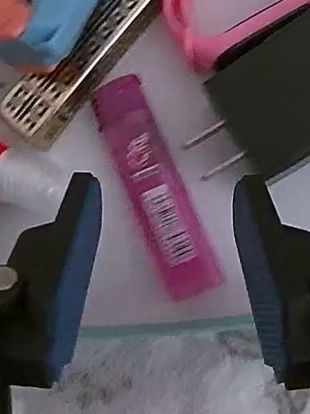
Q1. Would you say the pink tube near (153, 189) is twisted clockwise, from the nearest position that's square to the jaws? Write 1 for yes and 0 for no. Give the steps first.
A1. Ends: upper (106, 82); lower (202, 294)
Axis, lower to upper (right, down, forward): (-0.40, -0.90, 0.16)
Fingers: (0.01, -0.53, 0.85)
Result: 0

